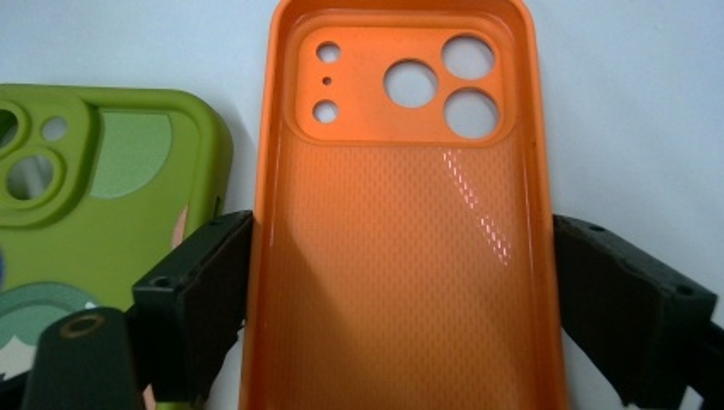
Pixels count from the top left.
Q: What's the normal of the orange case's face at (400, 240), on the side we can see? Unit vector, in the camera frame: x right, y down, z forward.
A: x=-0.02, y=-0.23, z=-0.97
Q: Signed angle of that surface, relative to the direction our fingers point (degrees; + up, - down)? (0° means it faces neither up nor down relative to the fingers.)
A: 31
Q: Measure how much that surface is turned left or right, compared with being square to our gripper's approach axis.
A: Left by 2°
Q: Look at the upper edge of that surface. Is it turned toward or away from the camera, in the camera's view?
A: Away from the camera
